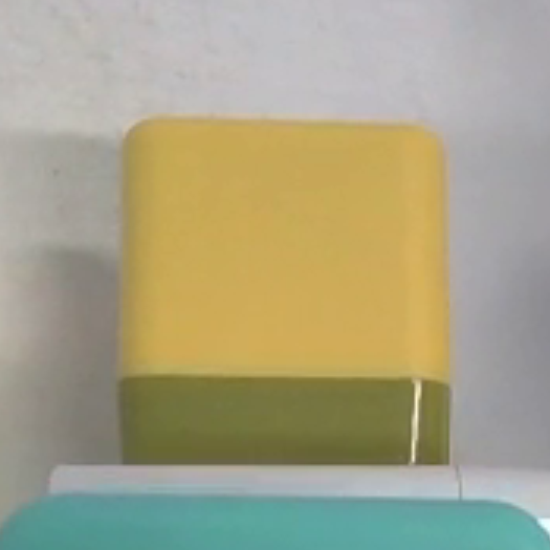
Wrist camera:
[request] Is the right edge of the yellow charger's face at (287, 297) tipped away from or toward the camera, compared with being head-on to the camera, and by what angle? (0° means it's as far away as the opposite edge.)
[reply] 1° toward the camera
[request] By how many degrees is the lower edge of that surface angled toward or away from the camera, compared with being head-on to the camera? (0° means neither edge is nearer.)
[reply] 18° toward the camera
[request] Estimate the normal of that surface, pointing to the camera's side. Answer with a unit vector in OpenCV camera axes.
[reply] [-0.03, -0.33, -0.94]
